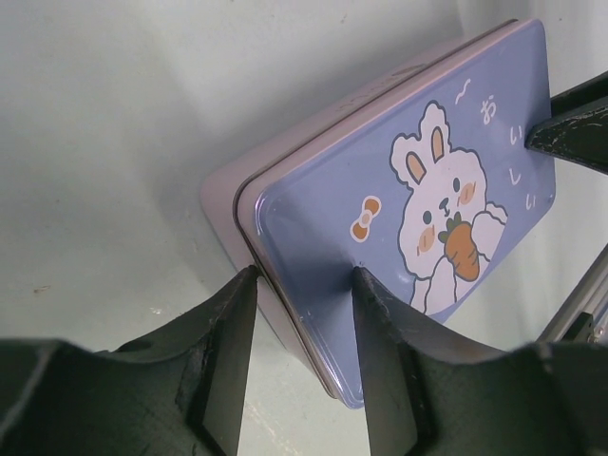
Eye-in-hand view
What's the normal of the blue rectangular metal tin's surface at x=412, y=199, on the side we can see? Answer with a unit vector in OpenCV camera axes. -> x=0.55, y=0.17, z=-0.82
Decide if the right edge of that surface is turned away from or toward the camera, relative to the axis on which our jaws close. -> Away from the camera
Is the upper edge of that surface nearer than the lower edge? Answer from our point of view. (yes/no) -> Yes
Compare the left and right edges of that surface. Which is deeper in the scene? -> The right edge
